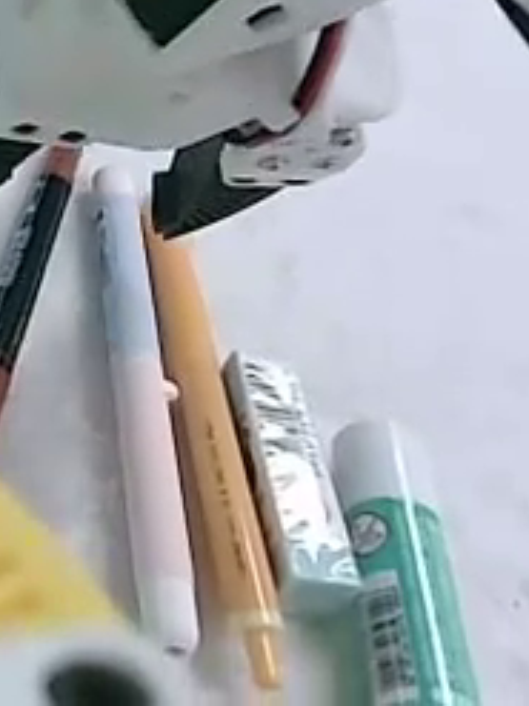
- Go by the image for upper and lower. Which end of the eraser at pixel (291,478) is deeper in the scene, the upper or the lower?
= The upper end.
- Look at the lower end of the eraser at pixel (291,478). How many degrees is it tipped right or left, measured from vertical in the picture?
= Right by 16 degrees.
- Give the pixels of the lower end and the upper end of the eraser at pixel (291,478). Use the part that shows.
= (328,614) and (255,352)
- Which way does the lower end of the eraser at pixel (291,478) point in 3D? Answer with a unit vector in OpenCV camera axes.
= x=0.17, y=0.75, z=-0.64
